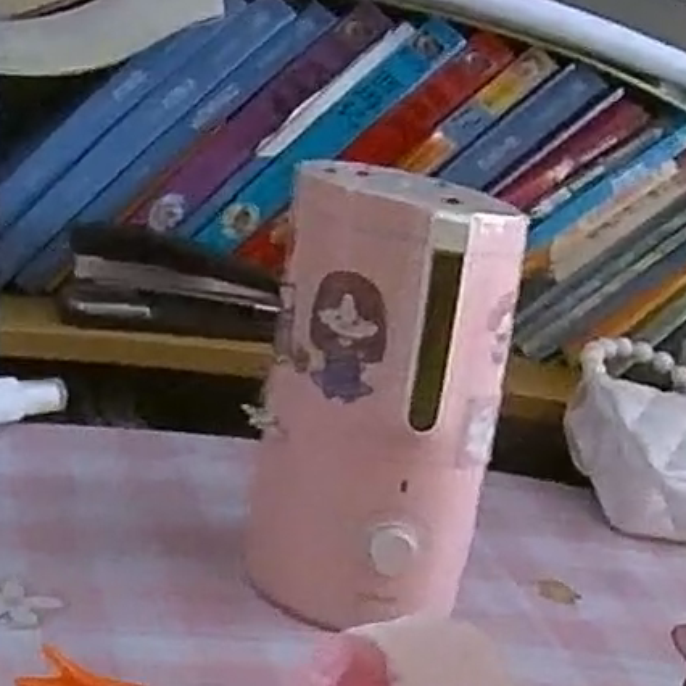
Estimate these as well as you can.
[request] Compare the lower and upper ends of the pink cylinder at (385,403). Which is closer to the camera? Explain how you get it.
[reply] Ends: lower (340,630); upper (419,176)
Axis, upper to lower (right, down, forward): (-0.17, 0.95, 0.25)
Result: the upper end
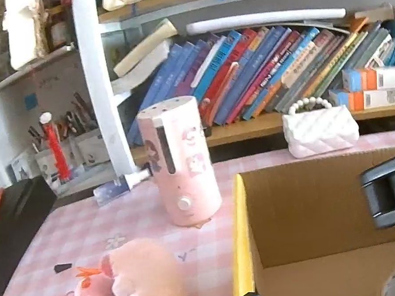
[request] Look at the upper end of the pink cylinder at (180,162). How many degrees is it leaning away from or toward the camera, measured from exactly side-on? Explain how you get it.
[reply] Ends: upper (165,100); lower (200,223)
Axis, lower to upper (right, down, forward): (-0.25, -0.91, -0.32)
Result: toward the camera by 21°
